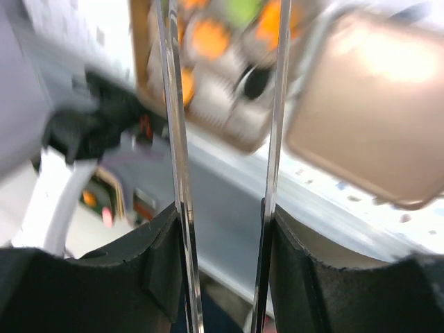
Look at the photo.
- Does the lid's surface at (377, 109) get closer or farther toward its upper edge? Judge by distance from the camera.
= Closer
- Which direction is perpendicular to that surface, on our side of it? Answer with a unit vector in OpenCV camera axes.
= x=-0.49, y=0.63, z=-0.60
